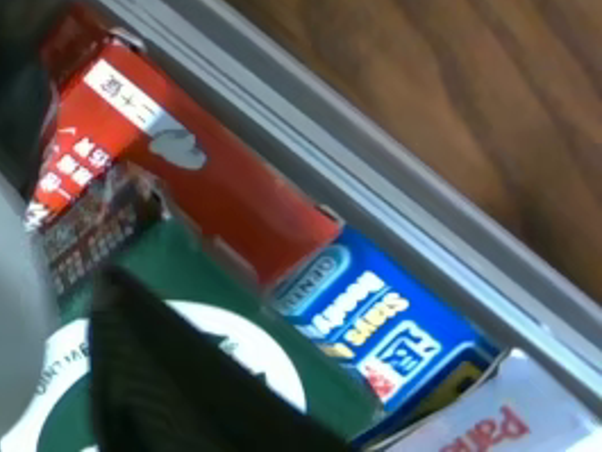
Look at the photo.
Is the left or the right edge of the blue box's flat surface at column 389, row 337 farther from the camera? the right edge
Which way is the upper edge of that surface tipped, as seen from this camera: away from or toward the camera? toward the camera
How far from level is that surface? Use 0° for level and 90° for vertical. 4°
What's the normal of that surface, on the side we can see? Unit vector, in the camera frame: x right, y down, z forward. (0.41, 0.44, -0.80)
